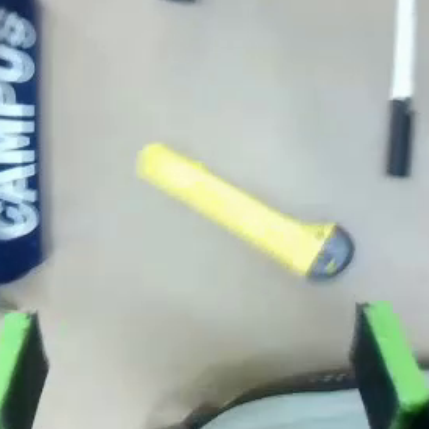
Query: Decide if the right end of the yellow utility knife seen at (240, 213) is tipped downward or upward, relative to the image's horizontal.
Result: down
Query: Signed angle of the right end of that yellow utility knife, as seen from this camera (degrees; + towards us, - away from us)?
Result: 6
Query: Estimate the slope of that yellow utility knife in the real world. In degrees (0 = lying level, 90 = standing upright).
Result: 3°
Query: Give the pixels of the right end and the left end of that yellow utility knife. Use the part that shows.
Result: (344, 273) and (137, 153)
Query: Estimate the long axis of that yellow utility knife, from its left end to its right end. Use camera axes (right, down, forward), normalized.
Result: (0.86, 0.50, -0.13)
